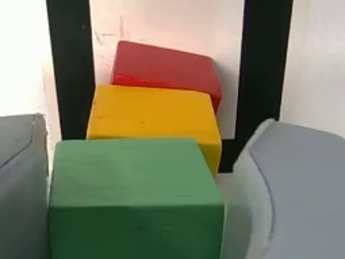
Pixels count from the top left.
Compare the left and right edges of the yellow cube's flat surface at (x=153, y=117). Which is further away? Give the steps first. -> Normal (right, down, forward): (0.11, -0.86, -0.51)
Result: Right
